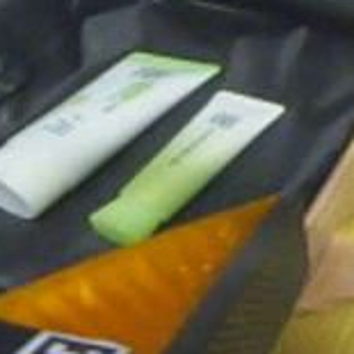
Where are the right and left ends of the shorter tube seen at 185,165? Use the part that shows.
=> 265,92 and 107,237
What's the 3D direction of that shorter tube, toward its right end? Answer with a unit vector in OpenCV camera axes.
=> x=0.59, y=-0.62, z=0.52
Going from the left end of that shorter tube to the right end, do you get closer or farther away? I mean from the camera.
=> Farther away
